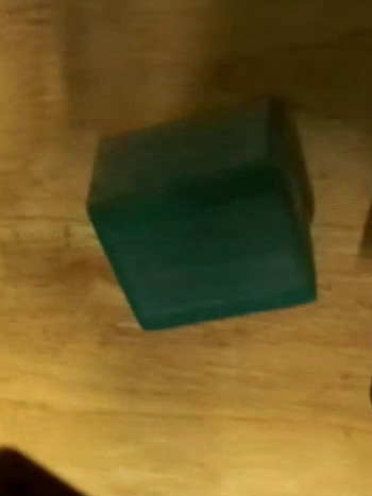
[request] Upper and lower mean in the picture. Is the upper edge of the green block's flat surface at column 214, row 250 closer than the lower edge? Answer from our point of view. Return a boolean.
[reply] True
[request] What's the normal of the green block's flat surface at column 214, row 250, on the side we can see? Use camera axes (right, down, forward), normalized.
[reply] [-0.07, 0.58, -0.81]
